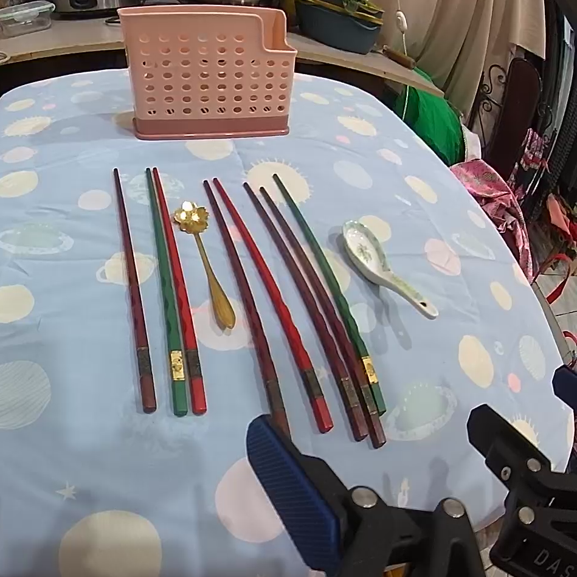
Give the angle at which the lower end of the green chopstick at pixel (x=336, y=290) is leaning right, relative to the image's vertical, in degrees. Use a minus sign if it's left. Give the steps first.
Ends: lower (x=382, y=414); upper (x=273, y=174)
Result: 25
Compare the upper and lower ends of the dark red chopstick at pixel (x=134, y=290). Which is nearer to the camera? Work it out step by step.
Ends: upper (x=115, y=168); lower (x=150, y=412)
Axis, lower to upper (right, down, forward): x=-0.35, y=-0.76, z=0.55
Result: Lower.
